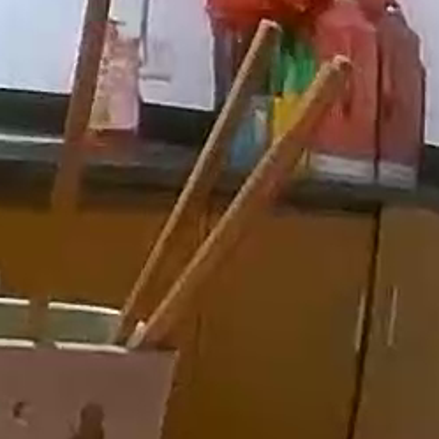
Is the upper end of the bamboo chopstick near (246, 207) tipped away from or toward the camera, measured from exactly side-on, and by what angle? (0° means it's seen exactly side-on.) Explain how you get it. Ends: upper (346, 60); lower (138, 351)
Axis, lower to upper (right, down, forward): x=0.61, y=-0.78, z=-0.16
Result: 8 degrees toward
